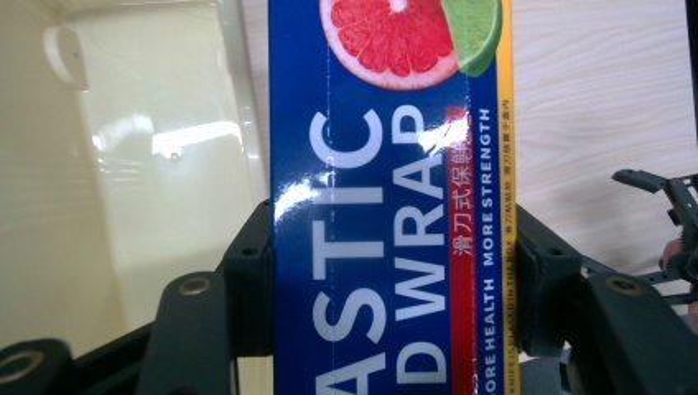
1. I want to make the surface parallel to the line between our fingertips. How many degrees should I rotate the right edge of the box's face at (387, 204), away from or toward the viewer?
turn it 2 degrees toward the viewer
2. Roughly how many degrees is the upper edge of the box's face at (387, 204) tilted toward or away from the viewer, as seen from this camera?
0 degrees
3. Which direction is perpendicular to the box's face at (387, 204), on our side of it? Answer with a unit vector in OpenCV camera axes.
(0.04, -0.02, -1.00)
